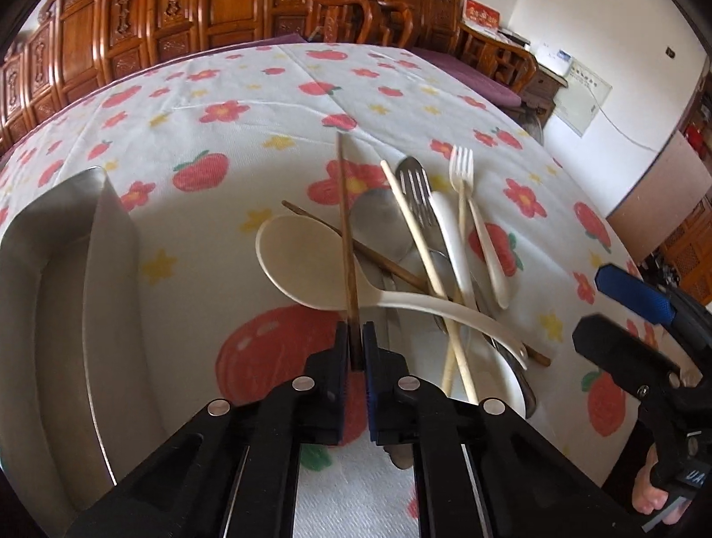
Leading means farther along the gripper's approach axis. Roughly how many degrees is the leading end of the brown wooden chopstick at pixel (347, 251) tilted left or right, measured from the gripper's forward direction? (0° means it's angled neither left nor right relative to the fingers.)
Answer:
5 degrees left
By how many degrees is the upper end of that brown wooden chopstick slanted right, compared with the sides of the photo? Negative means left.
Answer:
-5
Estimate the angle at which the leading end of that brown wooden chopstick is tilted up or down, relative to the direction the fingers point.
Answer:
35 degrees up
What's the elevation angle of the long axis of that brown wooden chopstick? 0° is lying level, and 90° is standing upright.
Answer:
8 degrees
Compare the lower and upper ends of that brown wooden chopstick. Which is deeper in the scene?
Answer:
Upper
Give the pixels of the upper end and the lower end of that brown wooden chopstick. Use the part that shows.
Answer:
(338, 132) and (358, 370)
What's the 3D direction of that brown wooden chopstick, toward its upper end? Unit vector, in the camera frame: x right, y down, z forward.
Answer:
x=-0.08, y=-0.78, z=0.62
